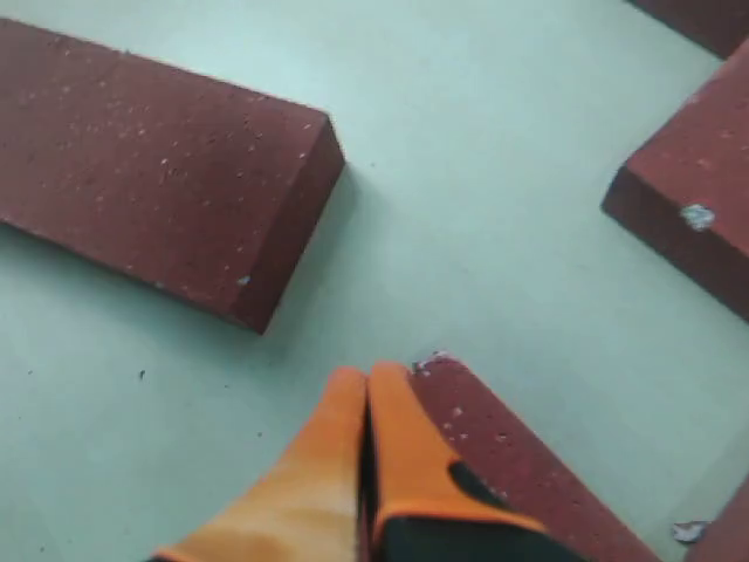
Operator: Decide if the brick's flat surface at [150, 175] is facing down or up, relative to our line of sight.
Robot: up
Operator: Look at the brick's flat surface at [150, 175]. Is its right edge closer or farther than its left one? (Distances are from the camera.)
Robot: closer
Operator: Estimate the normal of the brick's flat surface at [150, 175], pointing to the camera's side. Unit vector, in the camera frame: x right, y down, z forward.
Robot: [-0.14, -0.30, -0.94]
